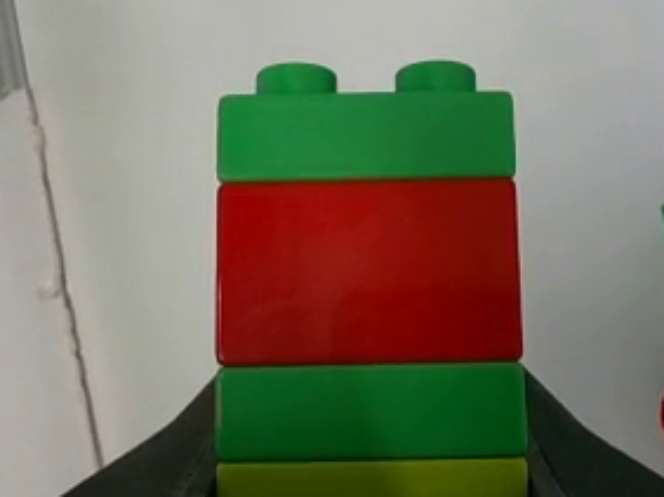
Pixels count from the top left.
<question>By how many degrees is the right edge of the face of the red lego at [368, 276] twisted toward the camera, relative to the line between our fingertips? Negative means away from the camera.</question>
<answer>0</answer>
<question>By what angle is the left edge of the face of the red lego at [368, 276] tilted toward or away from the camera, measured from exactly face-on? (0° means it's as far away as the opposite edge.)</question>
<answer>Away from the camera by 1°</answer>
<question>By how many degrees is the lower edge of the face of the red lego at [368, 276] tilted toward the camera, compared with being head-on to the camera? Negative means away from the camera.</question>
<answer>7</answer>
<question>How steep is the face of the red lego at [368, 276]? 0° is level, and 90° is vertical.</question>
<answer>25°</answer>
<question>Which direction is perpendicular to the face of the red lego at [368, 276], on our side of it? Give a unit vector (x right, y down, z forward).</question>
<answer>(-0.05, -0.15, -0.99)</answer>
